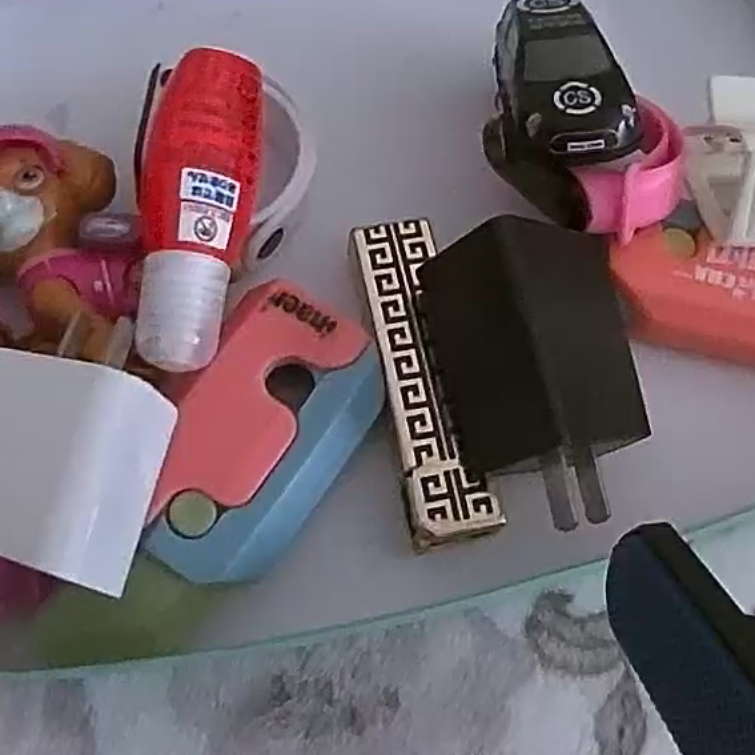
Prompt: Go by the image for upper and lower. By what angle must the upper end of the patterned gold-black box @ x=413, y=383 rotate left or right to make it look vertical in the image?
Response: Turn it 13° right

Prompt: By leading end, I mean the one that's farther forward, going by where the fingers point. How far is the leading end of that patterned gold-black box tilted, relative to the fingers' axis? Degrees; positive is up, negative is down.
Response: 47

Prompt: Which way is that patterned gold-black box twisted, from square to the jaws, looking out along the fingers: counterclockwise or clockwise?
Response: Counterclockwise

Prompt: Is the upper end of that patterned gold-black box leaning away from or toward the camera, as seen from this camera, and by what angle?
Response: 19° away

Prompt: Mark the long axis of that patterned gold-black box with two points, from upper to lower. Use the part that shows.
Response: x=375, y=223 and x=447, y=543

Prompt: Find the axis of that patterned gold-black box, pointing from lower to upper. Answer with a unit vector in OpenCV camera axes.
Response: [-0.20, -0.92, 0.34]

